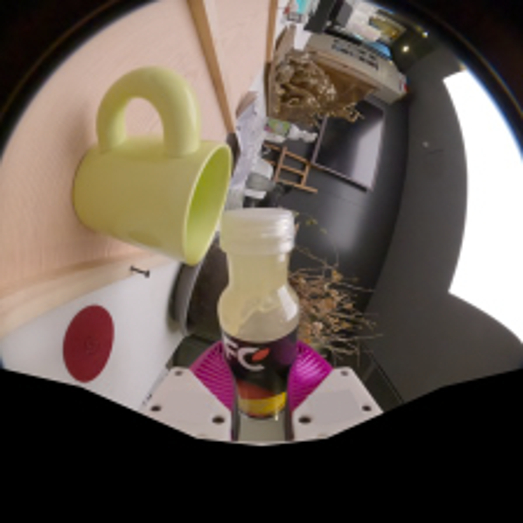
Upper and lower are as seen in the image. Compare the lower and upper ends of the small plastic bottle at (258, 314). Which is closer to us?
the upper end
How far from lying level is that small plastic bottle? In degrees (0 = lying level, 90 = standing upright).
17°
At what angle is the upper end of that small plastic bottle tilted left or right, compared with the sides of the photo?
0°
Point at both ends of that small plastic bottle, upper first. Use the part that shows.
(258, 208) and (259, 417)
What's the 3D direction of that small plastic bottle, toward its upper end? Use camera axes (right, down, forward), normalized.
x=0.00, y=-0.98, z=-0.22
